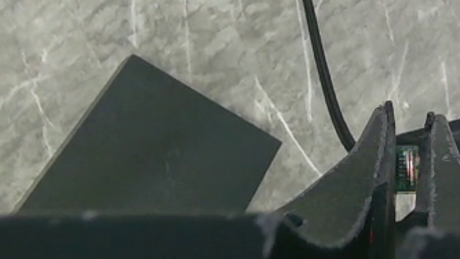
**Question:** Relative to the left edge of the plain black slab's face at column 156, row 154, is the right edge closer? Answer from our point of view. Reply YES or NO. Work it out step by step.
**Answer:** Normal (right, down, forward): [0.33, -0.01, -0.94]
Result: NO

